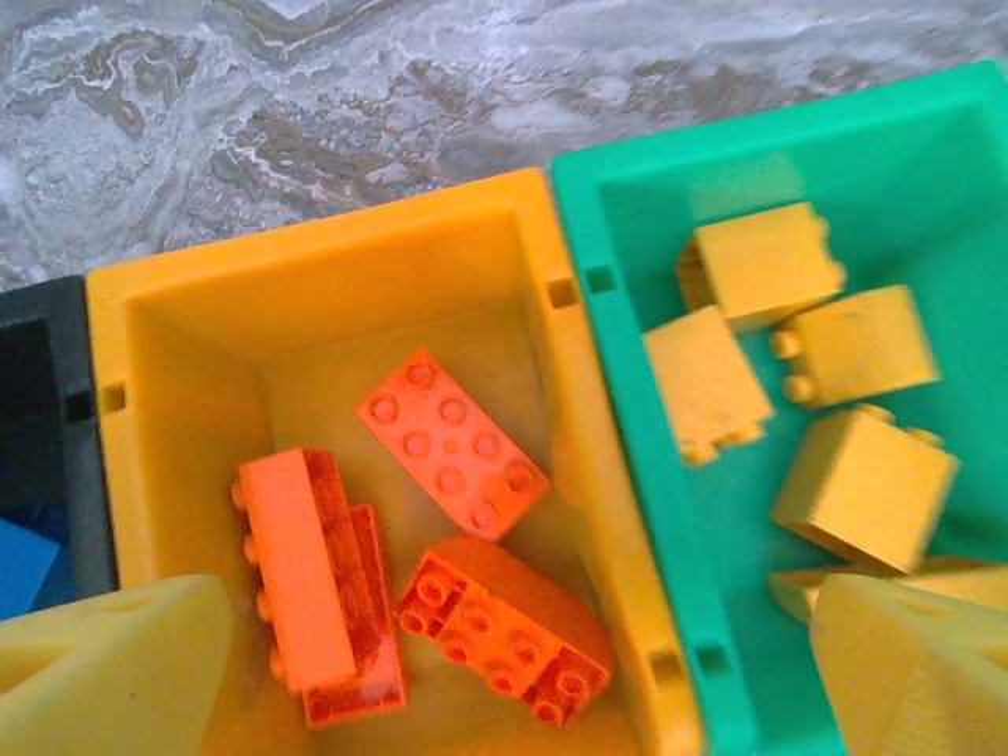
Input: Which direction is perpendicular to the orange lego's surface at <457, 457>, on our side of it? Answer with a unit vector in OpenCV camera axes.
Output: x=-0.04, y=-0.16, z=-0.99
